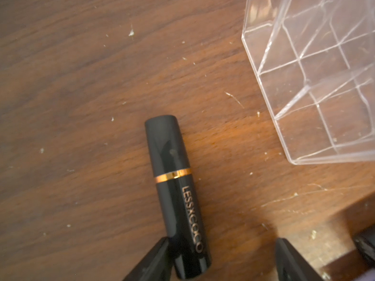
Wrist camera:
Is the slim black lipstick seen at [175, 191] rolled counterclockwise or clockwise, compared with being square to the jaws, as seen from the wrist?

Counterclockwise.

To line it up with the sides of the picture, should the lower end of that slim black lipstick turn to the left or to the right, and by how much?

Turn it 13 deg to the left.

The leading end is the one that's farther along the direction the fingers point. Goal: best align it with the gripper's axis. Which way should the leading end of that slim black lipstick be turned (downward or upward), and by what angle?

Turn it 55 deg downward.

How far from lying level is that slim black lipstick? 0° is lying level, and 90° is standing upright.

2 deg.

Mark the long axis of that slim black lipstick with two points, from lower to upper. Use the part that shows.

[196, 276] and [158, 116]

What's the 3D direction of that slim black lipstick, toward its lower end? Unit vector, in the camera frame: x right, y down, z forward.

x=0.25, y=0.94, z=-0.24

